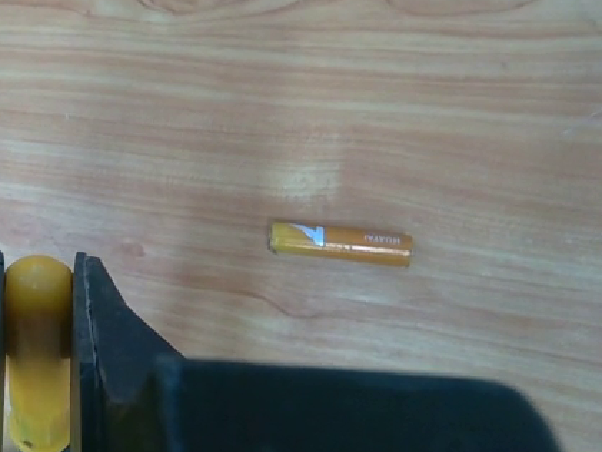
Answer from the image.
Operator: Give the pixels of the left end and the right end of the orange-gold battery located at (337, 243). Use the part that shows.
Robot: (269, 235) and (411, 251)
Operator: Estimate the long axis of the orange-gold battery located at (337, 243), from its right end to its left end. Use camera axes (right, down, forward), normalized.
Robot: x=-0.98, y=-0.11, z=-0.14
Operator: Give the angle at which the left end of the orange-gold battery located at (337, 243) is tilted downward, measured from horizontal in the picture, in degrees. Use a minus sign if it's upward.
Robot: -7
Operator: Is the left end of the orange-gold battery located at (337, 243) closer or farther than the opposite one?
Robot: Closer
